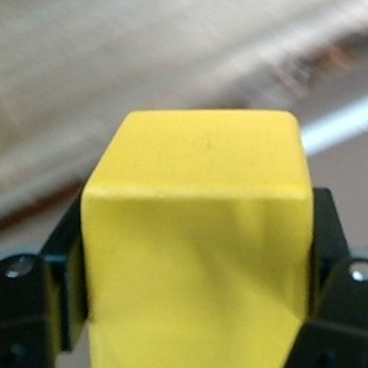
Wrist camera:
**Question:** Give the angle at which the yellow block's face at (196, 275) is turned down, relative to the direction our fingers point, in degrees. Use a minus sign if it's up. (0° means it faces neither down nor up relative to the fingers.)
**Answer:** 0

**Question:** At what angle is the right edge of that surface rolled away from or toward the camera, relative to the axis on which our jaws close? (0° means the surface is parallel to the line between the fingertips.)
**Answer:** 0 degrees

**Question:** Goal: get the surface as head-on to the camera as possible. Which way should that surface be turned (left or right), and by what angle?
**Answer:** turn it 5 degrees right

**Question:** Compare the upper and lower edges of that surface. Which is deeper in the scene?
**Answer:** the lower edge

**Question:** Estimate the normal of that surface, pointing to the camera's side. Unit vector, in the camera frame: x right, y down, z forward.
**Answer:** x=-0.10, y=0.40, z=-0.91

